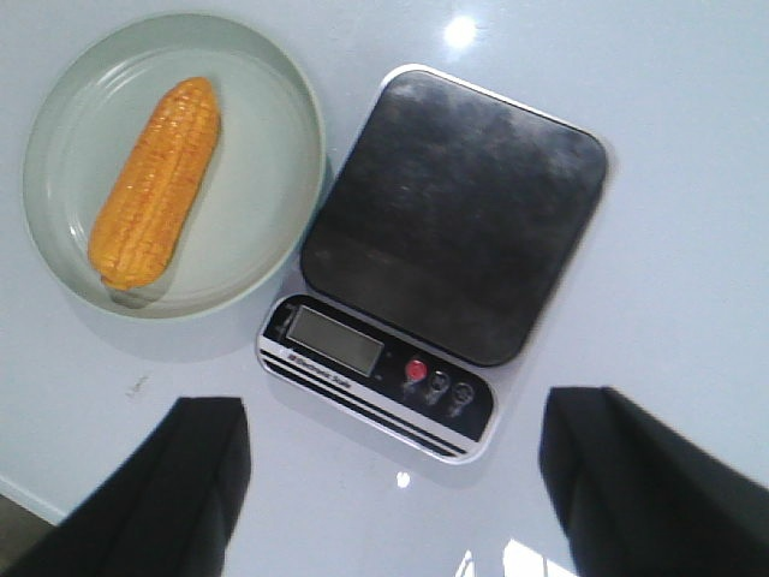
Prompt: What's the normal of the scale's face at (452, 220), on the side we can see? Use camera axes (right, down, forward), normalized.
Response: x=-0.12, y=-0.08, z=-0.99

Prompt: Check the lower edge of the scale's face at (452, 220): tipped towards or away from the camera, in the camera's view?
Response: Towards the camera.

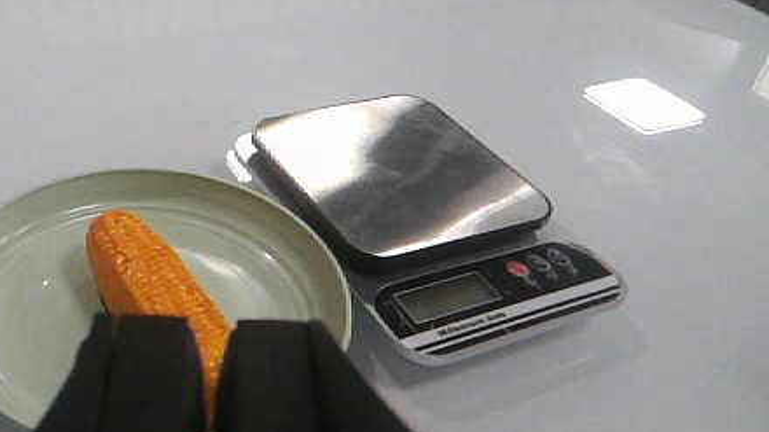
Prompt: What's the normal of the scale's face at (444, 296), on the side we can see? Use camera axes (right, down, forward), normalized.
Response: x=0.26, y=-0.72, z=-0.65

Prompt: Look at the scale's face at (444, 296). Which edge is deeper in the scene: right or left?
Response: The right edge.

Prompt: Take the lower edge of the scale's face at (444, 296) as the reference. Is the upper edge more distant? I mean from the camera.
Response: Yes.

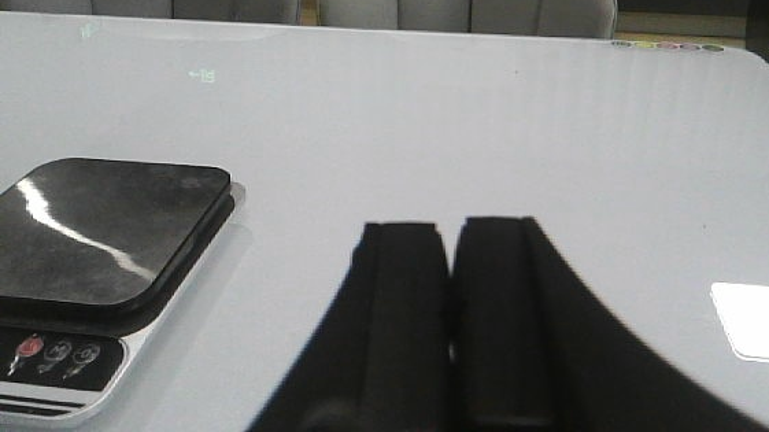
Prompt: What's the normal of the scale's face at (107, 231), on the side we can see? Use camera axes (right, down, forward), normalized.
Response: x=-0.01, y=-0.83, z=-0.56

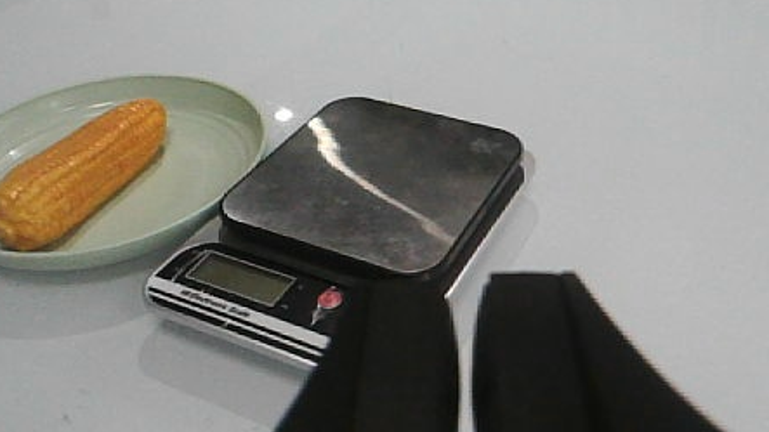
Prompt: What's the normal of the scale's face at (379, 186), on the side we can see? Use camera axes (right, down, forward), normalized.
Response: x=-0.05, y=-0.78, z=-0.63

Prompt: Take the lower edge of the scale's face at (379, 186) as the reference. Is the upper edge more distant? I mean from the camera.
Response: Yes.

